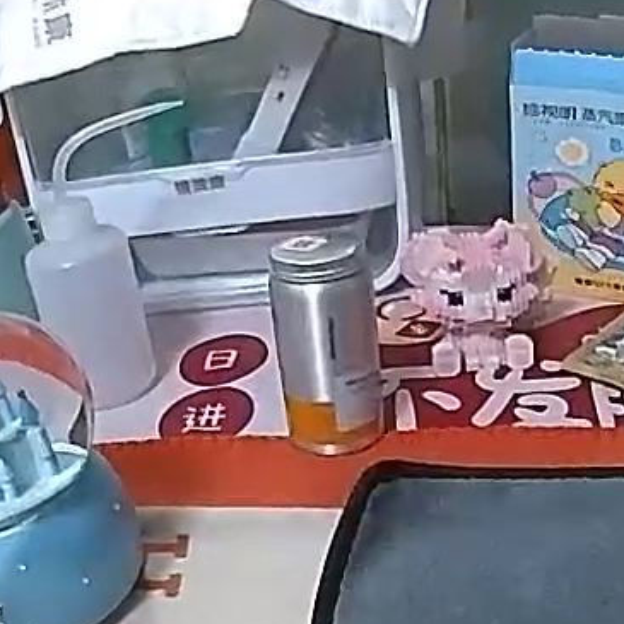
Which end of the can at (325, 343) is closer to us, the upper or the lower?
upper

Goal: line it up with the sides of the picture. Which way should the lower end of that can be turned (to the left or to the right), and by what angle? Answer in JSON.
{"turn": "left", "degrees": 7}

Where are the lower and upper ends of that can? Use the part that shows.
(339, 451) and (312, 235)

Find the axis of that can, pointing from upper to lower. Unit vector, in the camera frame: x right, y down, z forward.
x=0.12, y=0.93, z=0.35

